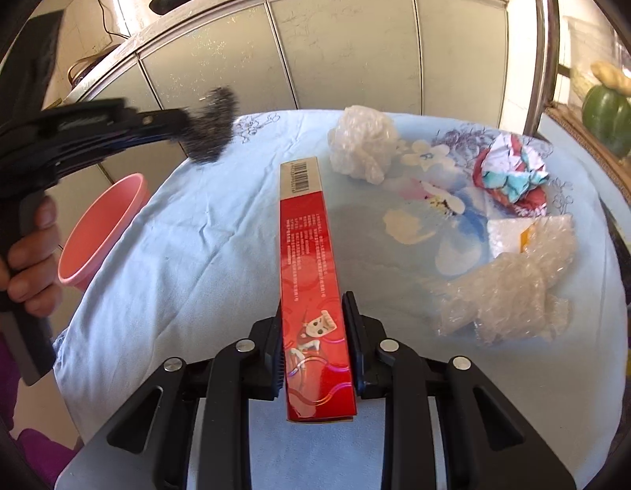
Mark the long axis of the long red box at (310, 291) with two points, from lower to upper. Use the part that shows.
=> (323, 423) and (299, 158)
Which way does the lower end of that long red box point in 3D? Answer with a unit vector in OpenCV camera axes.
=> x=0.09, y=0.82, z=-0.57
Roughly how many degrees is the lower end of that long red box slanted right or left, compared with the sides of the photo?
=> Right by 5 deg.
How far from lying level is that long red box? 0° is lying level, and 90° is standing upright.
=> 3 deg.
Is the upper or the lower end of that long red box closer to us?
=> Lower.
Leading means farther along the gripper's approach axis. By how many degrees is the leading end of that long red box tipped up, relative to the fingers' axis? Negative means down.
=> 39
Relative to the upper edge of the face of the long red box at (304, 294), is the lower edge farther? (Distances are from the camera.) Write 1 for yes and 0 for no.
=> 0
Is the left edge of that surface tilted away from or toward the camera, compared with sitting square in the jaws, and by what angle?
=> Away by 11 deg.
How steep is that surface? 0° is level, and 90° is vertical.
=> 3 deg.
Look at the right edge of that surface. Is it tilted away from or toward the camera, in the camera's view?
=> Toward.
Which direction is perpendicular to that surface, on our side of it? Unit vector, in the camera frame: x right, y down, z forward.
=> x=-0.19, y=-0.55, z=-0.82
